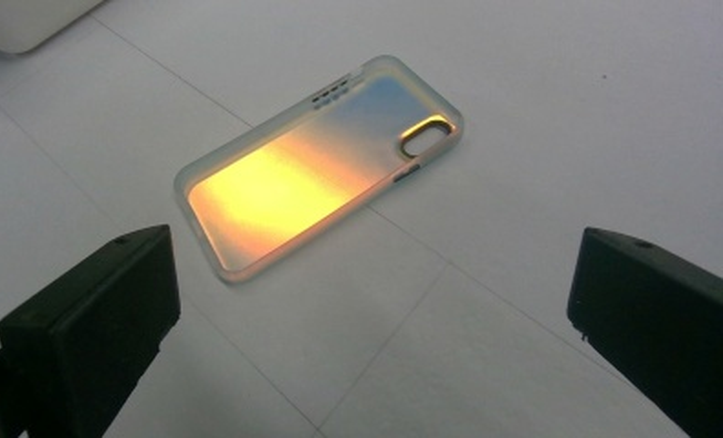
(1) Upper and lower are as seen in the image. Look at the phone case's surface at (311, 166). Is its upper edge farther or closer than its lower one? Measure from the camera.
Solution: Farther.
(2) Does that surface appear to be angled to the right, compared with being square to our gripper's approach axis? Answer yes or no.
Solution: No.
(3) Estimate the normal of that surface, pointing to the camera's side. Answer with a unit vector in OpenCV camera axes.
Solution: (-0.06, -0.42, -0.90)
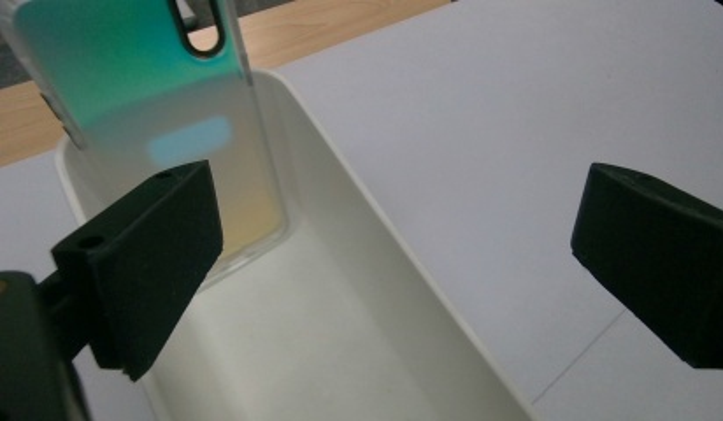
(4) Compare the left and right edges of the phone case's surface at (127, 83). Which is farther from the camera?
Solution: The right edge.
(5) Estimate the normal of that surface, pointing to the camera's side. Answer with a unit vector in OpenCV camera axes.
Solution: (0.60, 0.64, -0.48)
